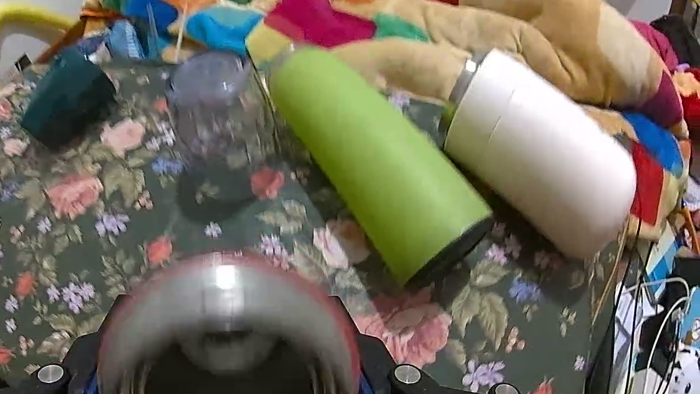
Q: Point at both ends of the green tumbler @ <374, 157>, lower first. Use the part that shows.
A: <453, 265> and <283, 57>
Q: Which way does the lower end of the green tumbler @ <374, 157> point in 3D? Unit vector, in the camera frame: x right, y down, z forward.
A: x=0.53, y=0.74, z=-0.43
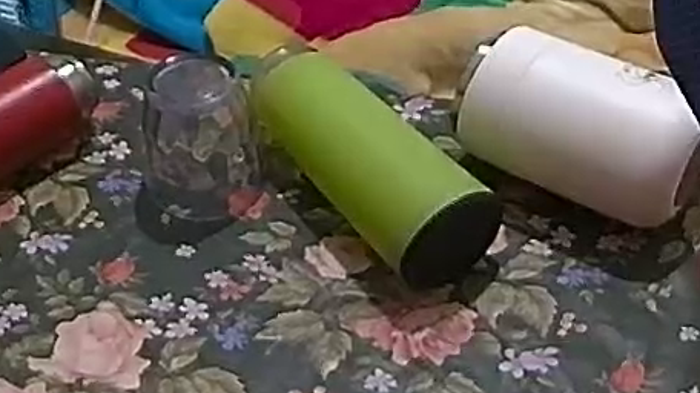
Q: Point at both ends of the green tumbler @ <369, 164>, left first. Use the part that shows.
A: <266, 60> and <474, 263>
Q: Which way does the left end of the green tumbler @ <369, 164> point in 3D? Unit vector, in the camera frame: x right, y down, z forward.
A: x=-0.54, y=-0.60, z=0.59
